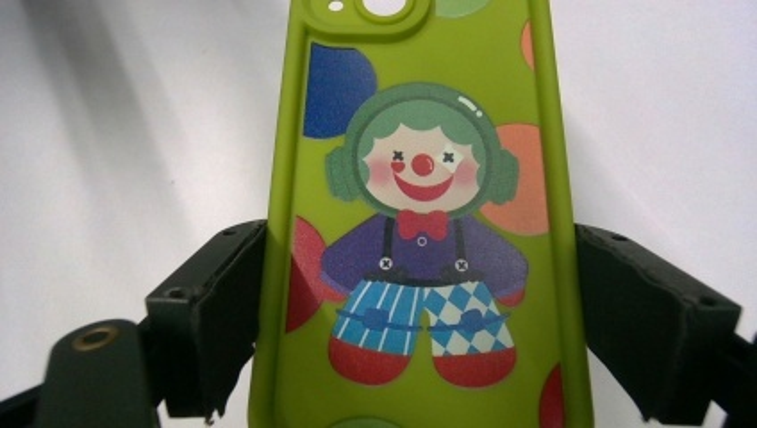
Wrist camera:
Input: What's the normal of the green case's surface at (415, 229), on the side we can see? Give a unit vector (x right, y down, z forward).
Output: [-0.02, -0.28, -0.96]
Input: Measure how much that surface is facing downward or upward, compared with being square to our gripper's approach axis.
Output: upward by 33°
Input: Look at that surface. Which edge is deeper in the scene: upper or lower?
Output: the upper edge
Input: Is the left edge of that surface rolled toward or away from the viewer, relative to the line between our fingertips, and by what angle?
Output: away from the viewer by 2°
